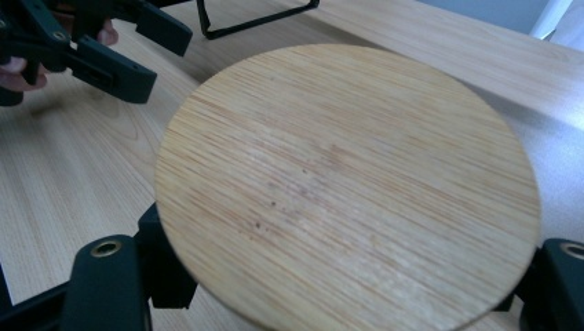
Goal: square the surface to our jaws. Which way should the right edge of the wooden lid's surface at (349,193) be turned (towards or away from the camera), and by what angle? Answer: turn it 1° away from the camera
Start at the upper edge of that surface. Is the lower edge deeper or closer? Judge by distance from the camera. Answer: closer
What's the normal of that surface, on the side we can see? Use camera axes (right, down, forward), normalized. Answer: [0.00, -0.59, -0.81]
